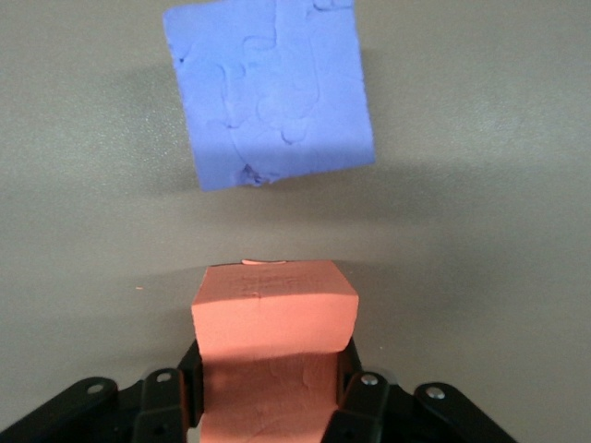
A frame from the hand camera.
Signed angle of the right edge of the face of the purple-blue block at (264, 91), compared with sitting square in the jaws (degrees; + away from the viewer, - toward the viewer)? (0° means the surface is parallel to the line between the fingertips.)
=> 5
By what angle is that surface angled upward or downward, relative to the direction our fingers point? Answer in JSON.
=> {"direction": "down", "degrees": 5}
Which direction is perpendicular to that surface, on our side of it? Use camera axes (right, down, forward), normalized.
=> x=0.08, y=0.16, z=-0.98
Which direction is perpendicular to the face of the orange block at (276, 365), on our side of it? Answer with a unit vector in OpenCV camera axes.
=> x=0.14, y=0.15, z=-0.98
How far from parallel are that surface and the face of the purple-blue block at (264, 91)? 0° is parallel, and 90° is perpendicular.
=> 3 degrees
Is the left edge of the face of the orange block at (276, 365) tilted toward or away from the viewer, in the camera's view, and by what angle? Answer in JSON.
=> {"direction": "toward", "degrees": 6}
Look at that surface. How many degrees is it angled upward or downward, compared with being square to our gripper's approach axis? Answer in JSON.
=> {"direction": "down", "degrees": 5}
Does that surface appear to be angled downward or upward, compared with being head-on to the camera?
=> down
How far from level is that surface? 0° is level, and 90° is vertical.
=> 3 degrees
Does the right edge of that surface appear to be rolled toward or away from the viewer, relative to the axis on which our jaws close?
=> away
